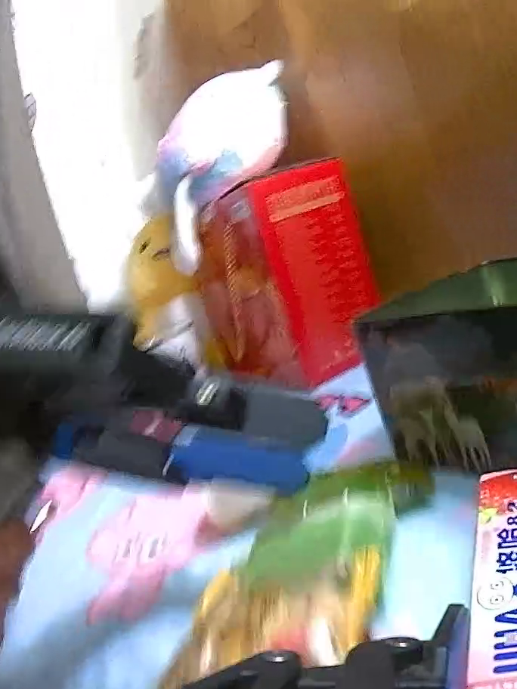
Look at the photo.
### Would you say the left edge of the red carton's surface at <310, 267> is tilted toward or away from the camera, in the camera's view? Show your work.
Normal (right, down, forward): (0.35, 0.03, -0.94)
Result: Toward the camera

